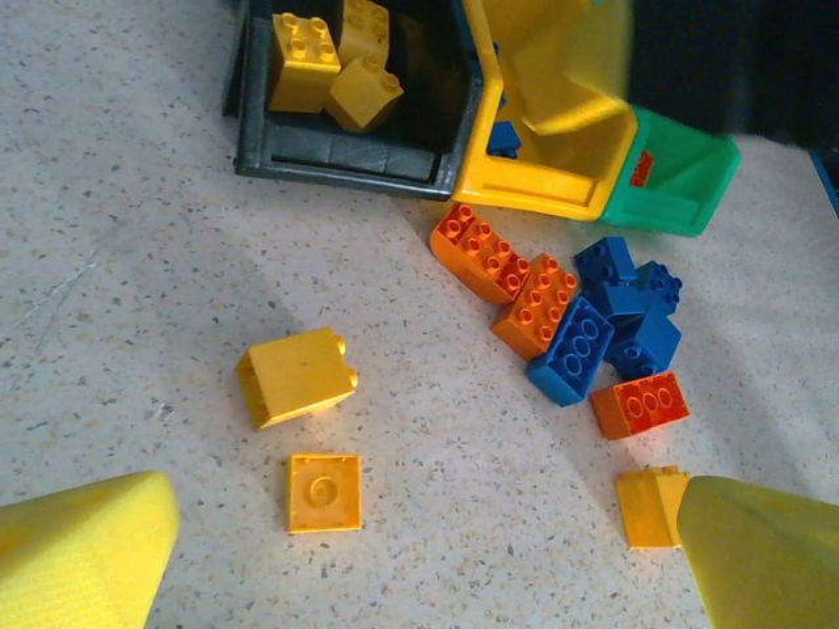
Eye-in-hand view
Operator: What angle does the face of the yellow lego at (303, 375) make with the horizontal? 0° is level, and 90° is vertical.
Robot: 1°
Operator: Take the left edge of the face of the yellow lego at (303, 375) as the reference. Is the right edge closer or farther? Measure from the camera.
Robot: Farther
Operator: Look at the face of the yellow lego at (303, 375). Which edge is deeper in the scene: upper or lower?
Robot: Upper
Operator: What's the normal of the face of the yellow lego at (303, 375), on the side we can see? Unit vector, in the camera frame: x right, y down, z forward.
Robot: [0.44, -0.36, -0.82]
